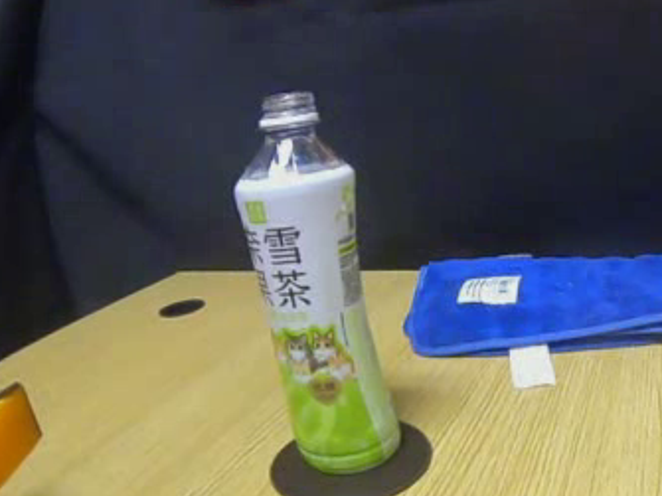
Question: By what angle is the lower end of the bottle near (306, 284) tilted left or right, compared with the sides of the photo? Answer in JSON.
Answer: {"direction": "right", "degrees": 11}

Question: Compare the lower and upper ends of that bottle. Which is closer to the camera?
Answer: Upper.

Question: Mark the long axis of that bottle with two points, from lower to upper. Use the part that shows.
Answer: (357, 472) and (281, 92)

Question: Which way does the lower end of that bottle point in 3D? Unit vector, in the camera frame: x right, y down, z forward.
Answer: [0.16, 0.97, 0.18]

